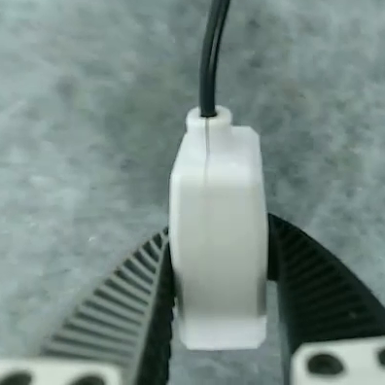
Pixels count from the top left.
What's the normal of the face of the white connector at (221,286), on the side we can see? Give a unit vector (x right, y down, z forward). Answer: [-0.11, 0.35, -0.93]
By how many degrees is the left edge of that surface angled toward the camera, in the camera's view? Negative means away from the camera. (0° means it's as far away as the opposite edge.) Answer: -3
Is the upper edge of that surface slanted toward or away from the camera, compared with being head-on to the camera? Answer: toward
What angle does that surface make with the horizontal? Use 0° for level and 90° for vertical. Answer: 12°
